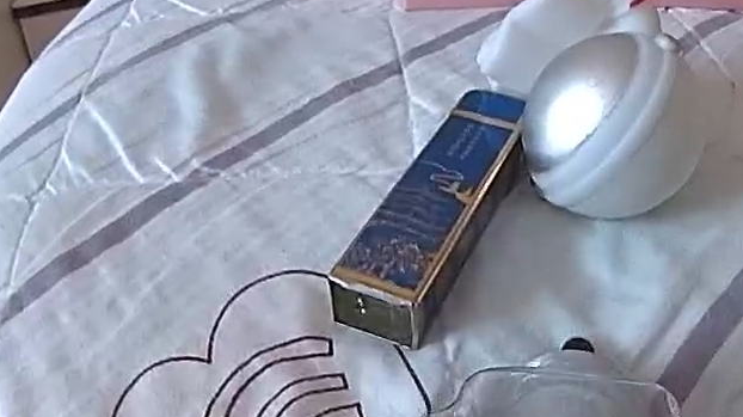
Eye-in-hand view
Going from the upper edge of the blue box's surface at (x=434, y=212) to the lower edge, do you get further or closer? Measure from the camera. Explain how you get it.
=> Normal (right, down, forward): [-0.05, -0.75, -0.66]
Result: closer
